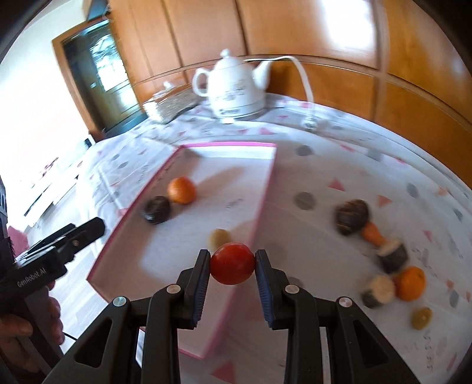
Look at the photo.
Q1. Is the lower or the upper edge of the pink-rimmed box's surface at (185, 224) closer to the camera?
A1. the lower edge

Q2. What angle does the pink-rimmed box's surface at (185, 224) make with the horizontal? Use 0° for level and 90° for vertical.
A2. 1°

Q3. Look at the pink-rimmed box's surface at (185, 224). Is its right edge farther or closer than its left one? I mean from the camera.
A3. closer

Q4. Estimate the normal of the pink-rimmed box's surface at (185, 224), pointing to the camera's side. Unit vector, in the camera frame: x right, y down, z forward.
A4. [-0.17, -0.69, -0.70]

